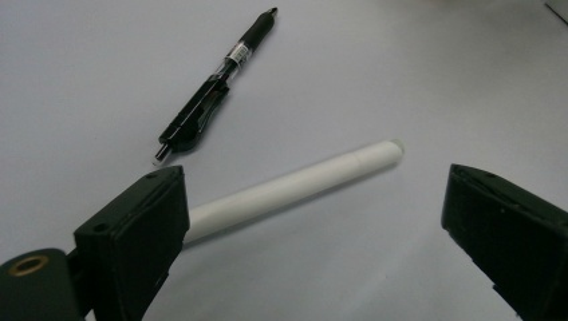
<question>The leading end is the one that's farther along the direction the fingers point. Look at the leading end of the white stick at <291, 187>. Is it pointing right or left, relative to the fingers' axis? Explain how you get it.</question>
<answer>Ends: right <402, 145>; left <180, 230>
Axis, left to right (right, down, forward): (0.90, -0.32, 0.29)
Fingers: (0.00, -0.30, 0.95)
Result: right</answer>
